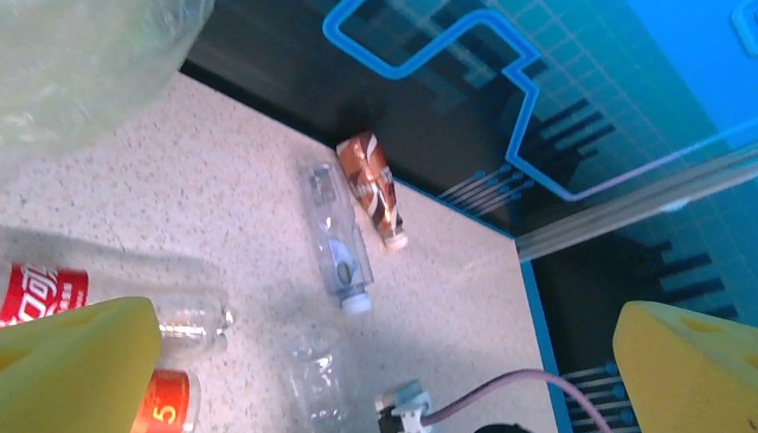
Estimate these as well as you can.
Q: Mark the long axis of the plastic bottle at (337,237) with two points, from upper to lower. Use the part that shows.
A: (319,163) and (356,314)
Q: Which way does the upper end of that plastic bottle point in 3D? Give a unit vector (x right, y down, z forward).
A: x=-0.27, y=-0.94, z=0.20
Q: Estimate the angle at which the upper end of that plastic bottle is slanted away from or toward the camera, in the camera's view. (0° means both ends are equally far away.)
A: away from the camera by 11 deg
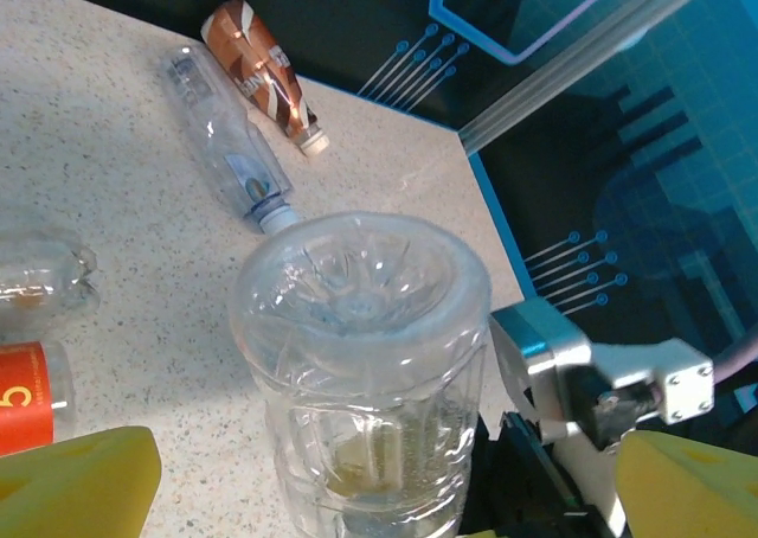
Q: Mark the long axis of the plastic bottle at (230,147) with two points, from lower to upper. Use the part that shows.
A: (277,232) and (176,48)
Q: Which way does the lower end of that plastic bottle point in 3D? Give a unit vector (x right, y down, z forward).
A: x=0.47, y=0.88, z=0.05
